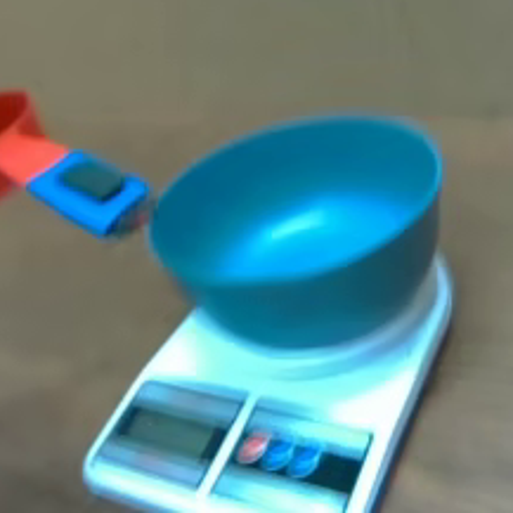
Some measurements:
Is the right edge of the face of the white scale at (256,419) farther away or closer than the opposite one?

closer

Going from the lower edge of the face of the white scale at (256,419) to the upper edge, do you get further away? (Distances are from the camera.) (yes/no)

yes

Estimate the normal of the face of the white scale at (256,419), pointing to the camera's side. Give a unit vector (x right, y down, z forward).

x=-0.29, y=-0.74, z=-0.60

